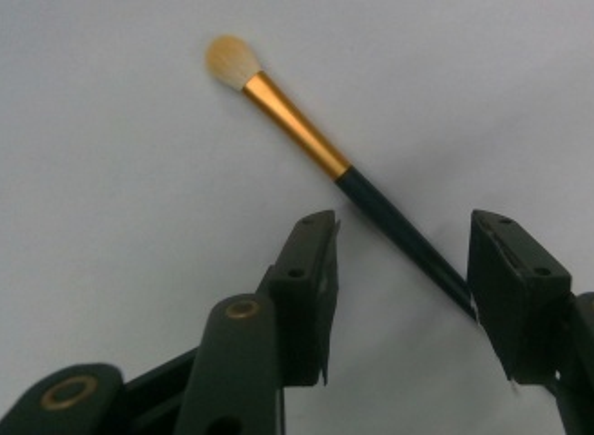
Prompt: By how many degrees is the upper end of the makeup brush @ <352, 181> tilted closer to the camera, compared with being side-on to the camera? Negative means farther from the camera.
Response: 8

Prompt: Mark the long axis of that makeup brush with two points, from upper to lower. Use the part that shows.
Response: <213, 41> and <480, 311>

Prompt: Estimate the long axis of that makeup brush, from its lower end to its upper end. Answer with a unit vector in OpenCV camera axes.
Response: [-0.72, -0.69, -0.07]

